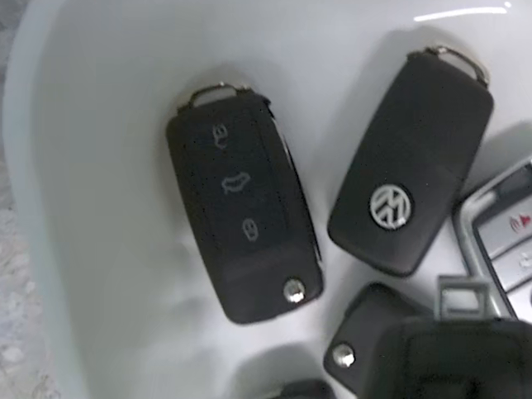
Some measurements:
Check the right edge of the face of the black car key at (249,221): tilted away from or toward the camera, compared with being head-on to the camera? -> toward
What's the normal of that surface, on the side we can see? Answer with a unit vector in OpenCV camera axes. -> [-0.25, 0.05, -0.97]
